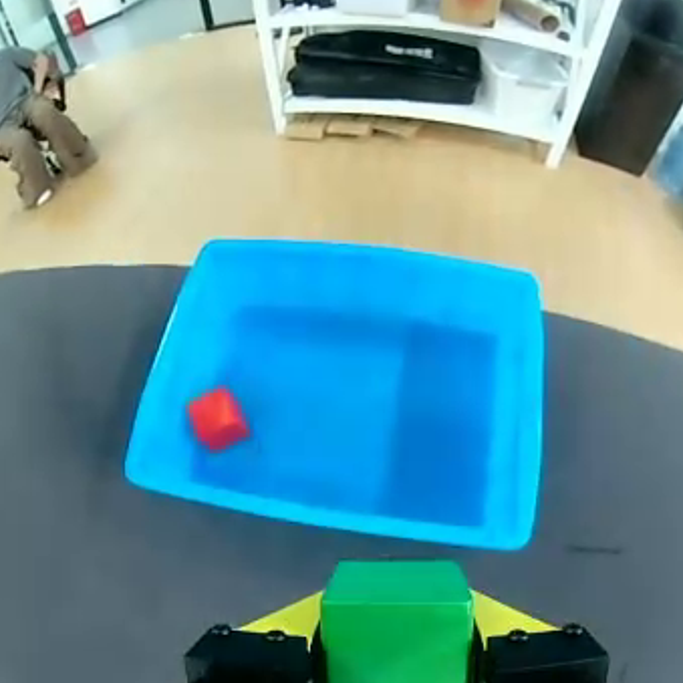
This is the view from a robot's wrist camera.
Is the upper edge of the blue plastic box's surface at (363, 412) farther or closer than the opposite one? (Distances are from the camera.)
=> farther
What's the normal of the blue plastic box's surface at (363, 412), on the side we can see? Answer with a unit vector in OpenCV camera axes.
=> [-0.09, -0.46, -0.88]
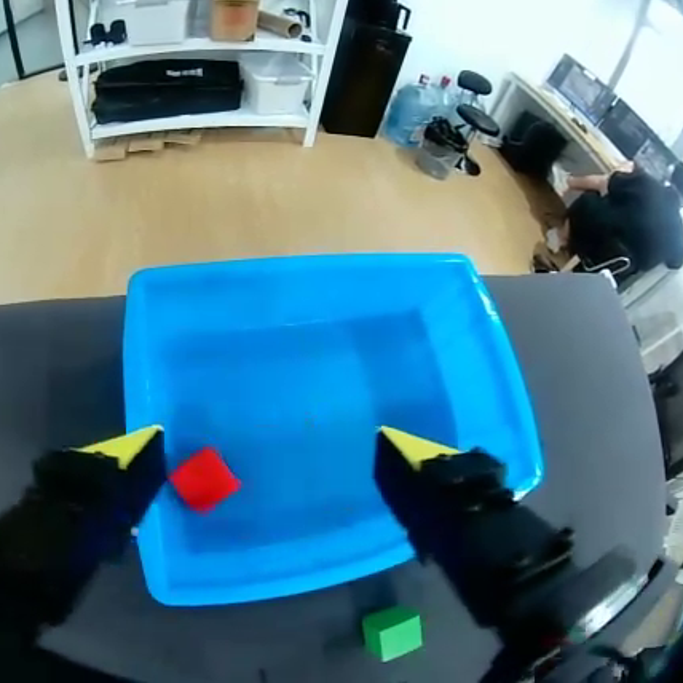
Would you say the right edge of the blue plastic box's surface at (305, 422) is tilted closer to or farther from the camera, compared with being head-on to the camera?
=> farther from the camera
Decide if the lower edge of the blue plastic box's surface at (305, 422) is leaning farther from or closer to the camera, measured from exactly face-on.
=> closer to the camera
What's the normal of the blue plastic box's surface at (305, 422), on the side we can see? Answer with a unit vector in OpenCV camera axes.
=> [0.32, -0.38, -0.87]
